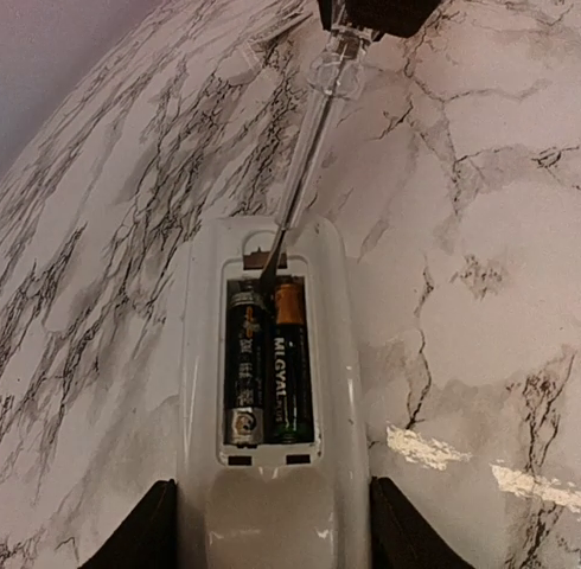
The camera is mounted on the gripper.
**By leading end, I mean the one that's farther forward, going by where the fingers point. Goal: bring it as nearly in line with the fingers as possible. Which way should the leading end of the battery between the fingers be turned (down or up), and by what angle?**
Turn it down by 34 degrees

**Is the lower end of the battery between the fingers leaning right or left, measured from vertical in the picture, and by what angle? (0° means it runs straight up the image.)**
Right by 2 degrees

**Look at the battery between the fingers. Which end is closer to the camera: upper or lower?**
The lower end

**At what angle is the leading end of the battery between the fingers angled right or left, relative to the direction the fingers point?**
0 degrees

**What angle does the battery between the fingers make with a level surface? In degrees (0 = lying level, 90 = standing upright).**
1 degree

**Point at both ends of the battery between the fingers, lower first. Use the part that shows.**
(x=294, y=443) and (x=287, y=280)

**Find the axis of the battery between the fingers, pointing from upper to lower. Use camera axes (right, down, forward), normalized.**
(0.04, 0.84, -0.55)

